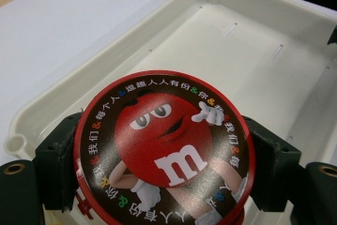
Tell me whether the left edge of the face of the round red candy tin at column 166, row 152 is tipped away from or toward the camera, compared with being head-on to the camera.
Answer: Toward
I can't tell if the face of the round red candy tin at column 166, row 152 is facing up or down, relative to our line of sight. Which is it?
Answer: Up
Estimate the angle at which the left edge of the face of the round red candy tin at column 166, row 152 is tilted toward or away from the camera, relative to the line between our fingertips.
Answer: Toward by 3 degrees
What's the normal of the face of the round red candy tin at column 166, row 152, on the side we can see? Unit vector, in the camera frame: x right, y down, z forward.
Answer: x=0.18, y=-0.41, z=-0.89
